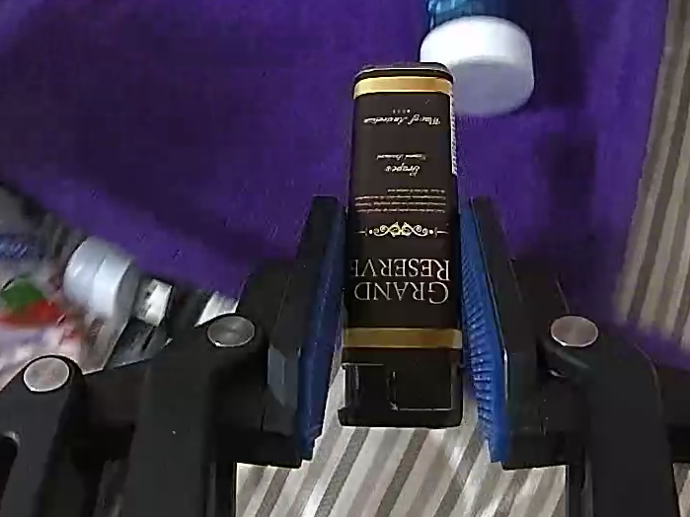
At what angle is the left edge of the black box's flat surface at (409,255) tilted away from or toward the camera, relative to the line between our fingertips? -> 1° toward the camera
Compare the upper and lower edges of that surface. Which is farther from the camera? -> the upper edge
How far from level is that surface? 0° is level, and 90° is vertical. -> 5°
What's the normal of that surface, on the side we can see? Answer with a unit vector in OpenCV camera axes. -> x=-0.06, y=-0.26, z=-0.96
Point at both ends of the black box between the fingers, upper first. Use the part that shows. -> (400,62) and (404,429)
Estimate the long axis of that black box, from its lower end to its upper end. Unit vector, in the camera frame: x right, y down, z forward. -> x=0.03, y=-0.97, z=0.26
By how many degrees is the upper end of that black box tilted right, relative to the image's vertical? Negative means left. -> -1
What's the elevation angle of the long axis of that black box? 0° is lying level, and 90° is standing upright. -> 1°
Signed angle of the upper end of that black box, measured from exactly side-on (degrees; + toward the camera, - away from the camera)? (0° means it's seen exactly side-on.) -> -18
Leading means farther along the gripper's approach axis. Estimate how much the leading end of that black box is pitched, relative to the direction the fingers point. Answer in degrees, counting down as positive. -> -41
